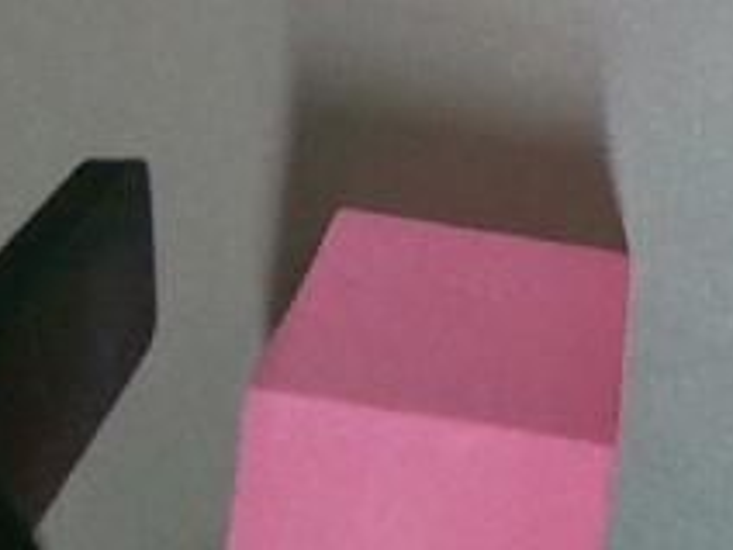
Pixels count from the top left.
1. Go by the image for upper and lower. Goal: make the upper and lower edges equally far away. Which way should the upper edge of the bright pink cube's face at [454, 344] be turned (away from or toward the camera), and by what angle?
Turn it 55° toward the camera
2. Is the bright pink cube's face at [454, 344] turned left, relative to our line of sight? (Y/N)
N
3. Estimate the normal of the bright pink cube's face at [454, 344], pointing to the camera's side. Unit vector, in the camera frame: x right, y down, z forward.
x=0.09, y=-0.84, z=-0.53
